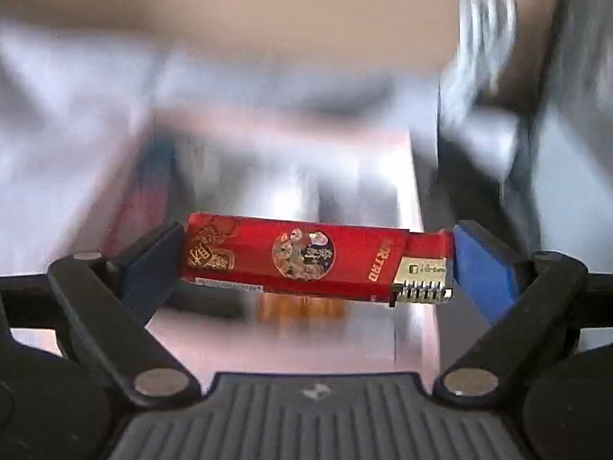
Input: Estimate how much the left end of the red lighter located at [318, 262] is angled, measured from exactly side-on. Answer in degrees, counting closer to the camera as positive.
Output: 4
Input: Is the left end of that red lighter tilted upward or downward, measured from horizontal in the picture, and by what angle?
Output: Up by 6°.
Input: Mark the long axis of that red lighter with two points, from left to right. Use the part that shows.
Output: [184, 245] and [452, 273]
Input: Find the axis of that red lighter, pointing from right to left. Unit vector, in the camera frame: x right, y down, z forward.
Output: [-0.99, -0.11, -0.04]
